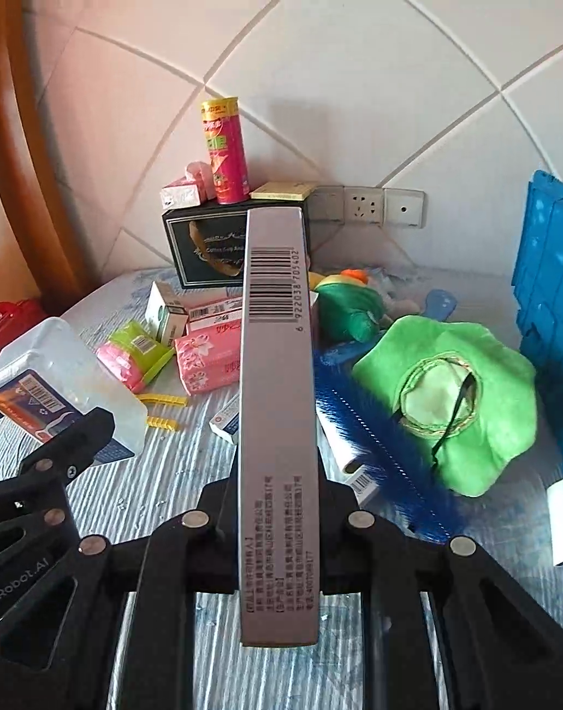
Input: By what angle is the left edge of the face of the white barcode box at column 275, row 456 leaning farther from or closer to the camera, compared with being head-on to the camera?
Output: 1 degree farther from the camera
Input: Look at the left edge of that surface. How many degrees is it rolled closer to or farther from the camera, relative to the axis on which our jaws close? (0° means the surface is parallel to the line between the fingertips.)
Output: 2 degrees farther from the camera
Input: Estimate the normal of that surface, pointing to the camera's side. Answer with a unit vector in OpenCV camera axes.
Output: x=-0.01, y=-0.35, z=-0.94
